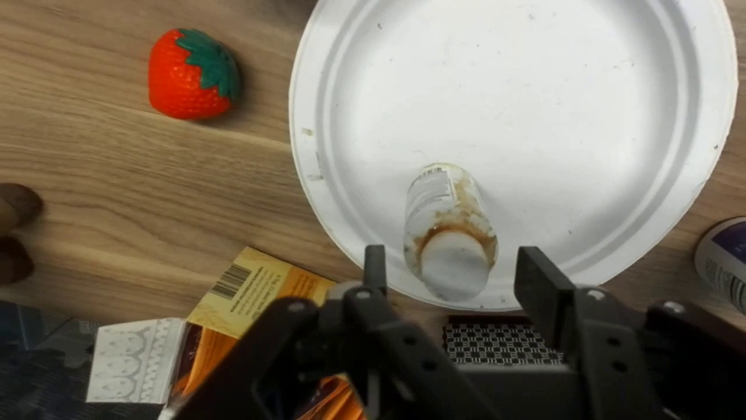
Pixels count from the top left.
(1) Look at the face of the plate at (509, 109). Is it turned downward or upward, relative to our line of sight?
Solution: Downward
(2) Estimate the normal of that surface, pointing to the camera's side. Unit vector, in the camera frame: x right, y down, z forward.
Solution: x=-0.13, y=0.39, z=-0.91
